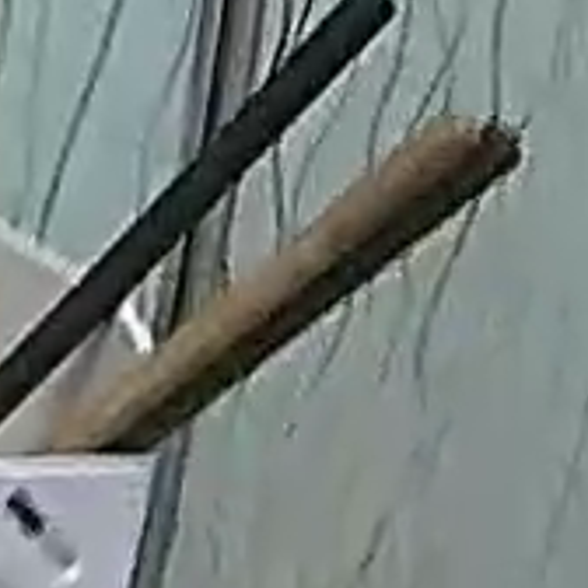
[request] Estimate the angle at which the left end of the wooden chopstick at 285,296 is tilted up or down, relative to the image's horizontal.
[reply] 38 deg down
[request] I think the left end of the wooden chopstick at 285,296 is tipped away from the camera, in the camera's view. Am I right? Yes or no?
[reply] yes
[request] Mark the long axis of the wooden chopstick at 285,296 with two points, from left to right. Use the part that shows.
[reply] 61,470 and 505,120
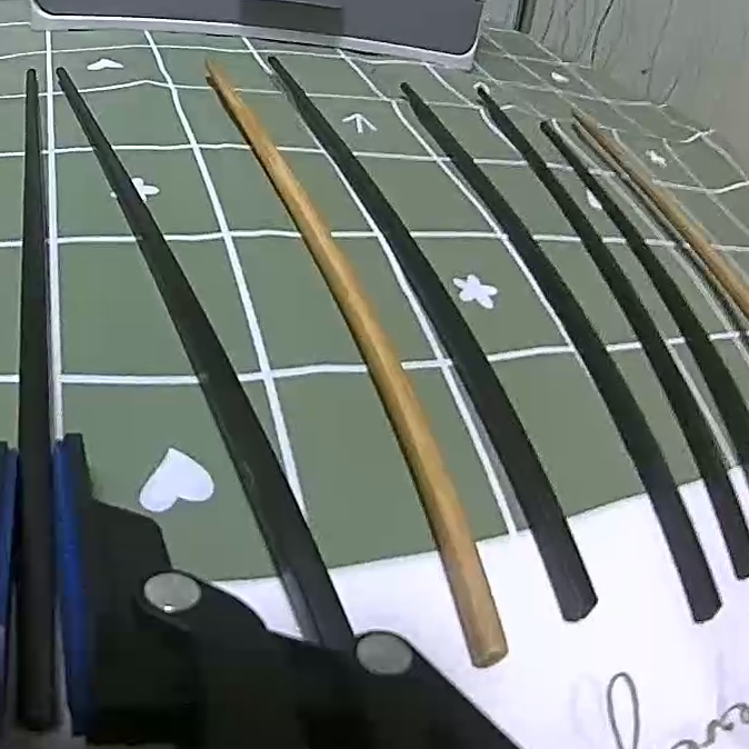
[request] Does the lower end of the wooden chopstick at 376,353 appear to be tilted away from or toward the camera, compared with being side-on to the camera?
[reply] toward
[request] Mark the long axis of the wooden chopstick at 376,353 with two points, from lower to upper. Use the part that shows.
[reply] 496,662 and 212,61
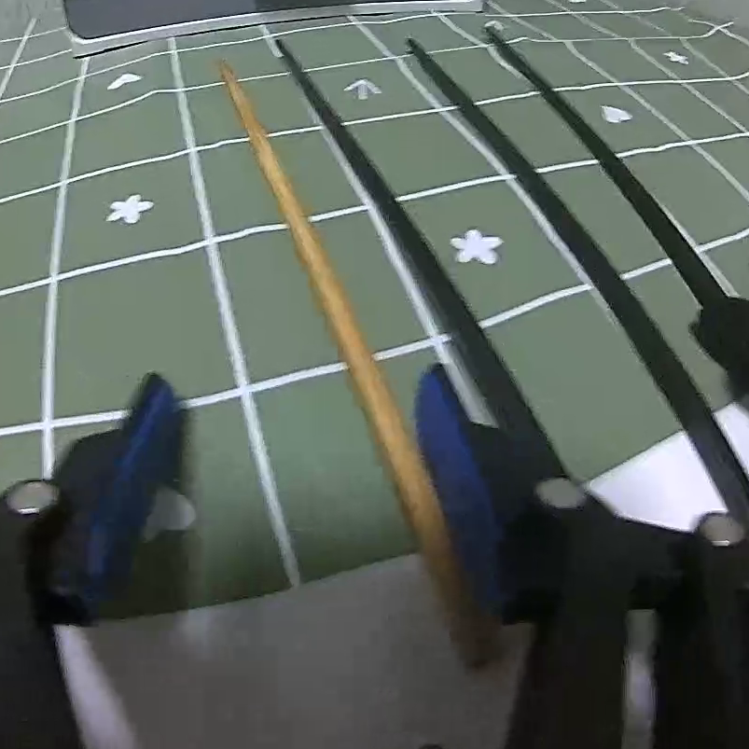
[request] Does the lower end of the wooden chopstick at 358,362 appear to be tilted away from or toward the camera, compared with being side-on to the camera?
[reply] toward
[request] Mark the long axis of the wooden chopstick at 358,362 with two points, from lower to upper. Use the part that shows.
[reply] 487,662 and 224,60
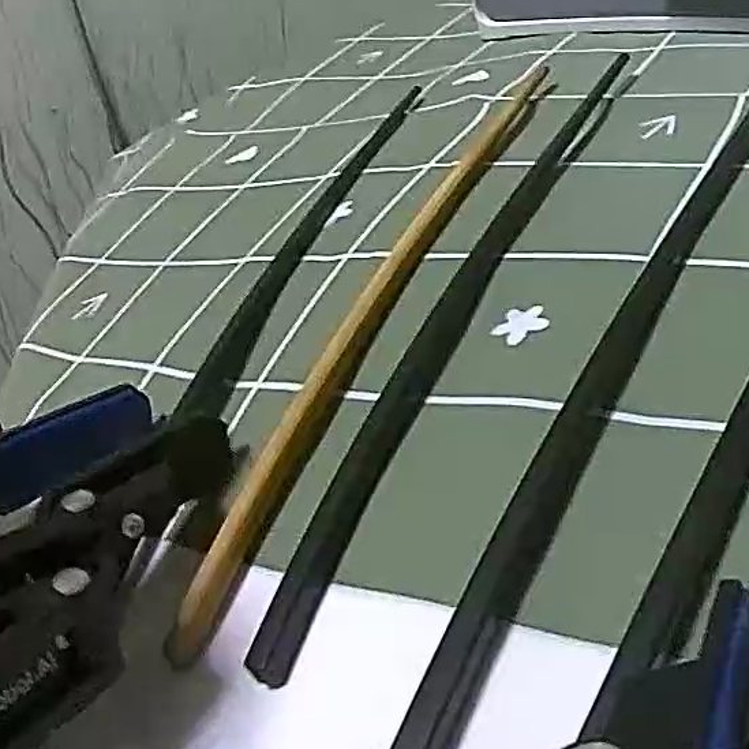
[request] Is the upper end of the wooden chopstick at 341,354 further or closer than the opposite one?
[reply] further
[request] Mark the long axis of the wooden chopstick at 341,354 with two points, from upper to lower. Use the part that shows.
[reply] 550,67 and 179,667
